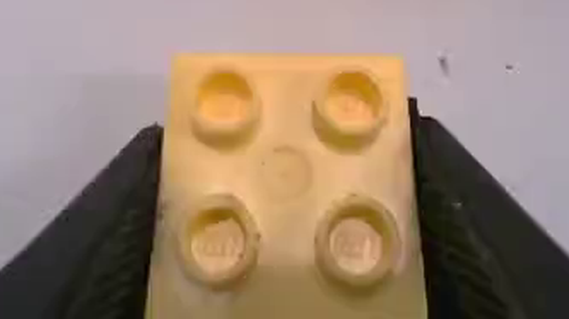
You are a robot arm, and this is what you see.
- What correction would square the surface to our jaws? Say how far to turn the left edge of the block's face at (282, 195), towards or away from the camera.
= turn it 1° away from the camera
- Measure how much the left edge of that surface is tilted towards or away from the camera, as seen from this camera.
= 0°
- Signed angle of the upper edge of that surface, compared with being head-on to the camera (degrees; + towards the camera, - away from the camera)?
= -7
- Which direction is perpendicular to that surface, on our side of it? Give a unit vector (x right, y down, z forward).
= x=0.00, y=-0.17, z=-0.99
